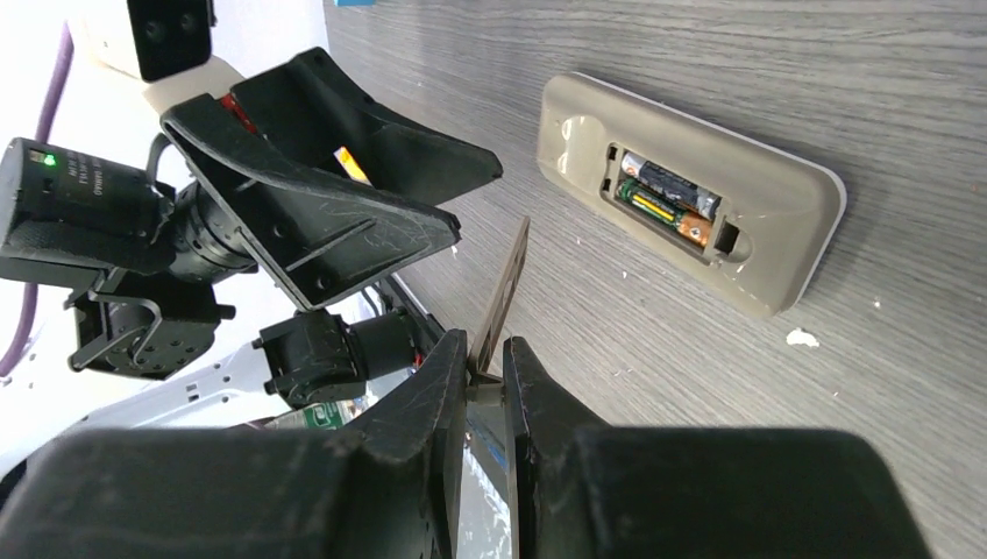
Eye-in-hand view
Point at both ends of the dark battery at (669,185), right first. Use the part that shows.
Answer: (719,211) and (621,160)
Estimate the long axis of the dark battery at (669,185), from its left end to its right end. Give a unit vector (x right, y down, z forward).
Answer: [0.49, 0.52, -0.70]
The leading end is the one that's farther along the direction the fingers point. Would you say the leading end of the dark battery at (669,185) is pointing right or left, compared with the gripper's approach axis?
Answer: Left.
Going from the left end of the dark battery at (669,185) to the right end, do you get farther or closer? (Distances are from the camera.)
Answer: Closer.
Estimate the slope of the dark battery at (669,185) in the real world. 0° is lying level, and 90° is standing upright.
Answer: 0 degrees.
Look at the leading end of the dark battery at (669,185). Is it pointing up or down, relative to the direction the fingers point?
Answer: Down.
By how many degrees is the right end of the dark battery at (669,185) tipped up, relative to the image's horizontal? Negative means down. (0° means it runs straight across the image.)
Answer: -28
